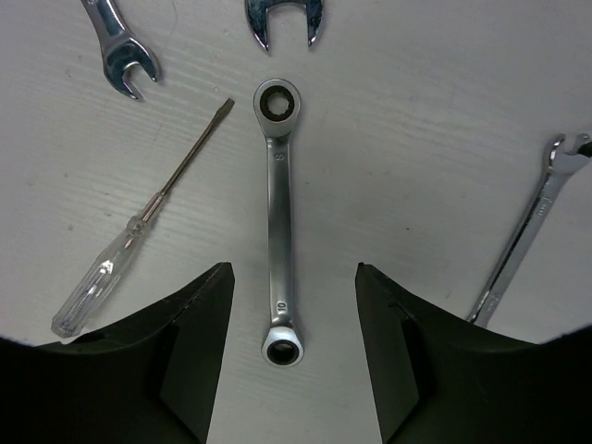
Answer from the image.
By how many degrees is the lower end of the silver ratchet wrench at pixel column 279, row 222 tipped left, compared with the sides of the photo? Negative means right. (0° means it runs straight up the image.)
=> -1
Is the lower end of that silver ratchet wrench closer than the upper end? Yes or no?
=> No.
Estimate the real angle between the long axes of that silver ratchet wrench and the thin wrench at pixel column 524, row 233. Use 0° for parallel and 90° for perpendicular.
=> 16°.
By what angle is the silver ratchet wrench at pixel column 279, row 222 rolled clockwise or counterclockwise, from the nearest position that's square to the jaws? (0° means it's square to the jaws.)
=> 0°.
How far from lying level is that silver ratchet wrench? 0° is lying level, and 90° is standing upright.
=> 0°.
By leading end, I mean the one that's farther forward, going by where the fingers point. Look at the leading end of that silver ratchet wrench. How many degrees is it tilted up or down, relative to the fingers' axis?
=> 61° up.
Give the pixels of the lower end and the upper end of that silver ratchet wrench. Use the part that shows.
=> column 283, row 366 and column 276, row 79
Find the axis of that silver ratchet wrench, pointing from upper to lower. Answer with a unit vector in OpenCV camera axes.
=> [0.01, 0.94, 0.35]
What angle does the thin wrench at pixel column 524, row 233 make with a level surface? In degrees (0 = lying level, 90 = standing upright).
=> 0°.
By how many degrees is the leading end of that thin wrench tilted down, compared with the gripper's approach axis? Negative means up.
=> -61
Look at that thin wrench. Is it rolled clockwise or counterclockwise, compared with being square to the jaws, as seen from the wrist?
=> Clockwise.
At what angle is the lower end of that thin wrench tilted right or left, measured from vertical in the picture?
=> 28° left.
